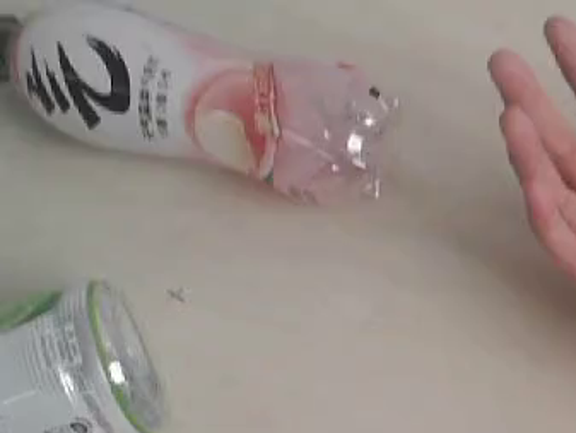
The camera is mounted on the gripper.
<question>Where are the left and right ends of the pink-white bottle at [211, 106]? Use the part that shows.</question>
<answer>[3, 53] and [387, 152]</answer>
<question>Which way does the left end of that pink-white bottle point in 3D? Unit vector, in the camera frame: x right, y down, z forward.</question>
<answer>[-0.92, -0.22, 0.32]</answer>
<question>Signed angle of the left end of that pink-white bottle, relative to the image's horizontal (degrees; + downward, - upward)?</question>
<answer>-14</answer>
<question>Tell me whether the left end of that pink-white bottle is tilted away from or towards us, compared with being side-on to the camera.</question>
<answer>away</answer>
